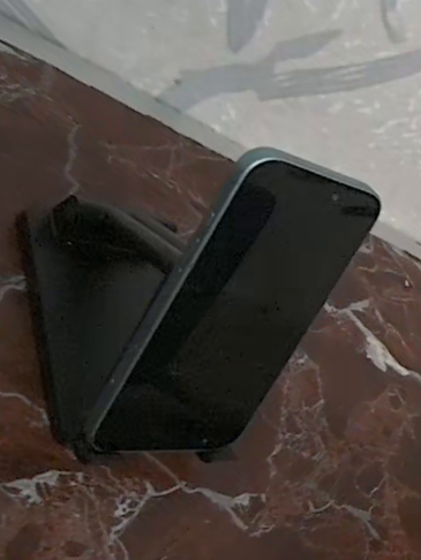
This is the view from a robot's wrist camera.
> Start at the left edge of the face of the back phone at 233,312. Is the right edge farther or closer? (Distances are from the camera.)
farther
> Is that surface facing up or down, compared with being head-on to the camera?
down
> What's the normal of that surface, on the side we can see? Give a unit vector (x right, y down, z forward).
x=0.39, y=0.60, z=-0.70
